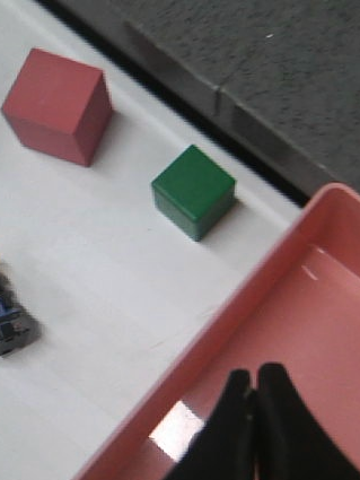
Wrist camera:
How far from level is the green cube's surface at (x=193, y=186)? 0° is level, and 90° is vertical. 1°
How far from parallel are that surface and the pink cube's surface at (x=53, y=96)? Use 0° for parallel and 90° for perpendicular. 2°
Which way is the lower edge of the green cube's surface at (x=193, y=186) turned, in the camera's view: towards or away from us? towards us
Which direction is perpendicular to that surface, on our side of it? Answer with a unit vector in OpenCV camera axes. (-0.03, -0.32, -0.95)
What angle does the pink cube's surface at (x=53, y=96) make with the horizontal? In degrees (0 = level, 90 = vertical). 2°
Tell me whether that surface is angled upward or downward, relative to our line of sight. upward
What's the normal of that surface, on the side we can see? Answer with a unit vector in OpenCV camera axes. (-0.06, -0.28, -0.96)
